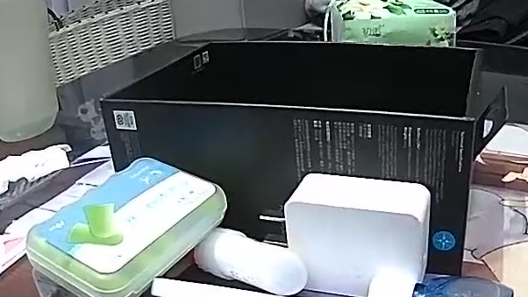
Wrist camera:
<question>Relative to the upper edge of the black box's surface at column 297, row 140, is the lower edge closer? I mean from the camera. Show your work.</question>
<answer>Normal (right, down, forward): [-0.40, 0.39, -0.83]
Result: No</answer>
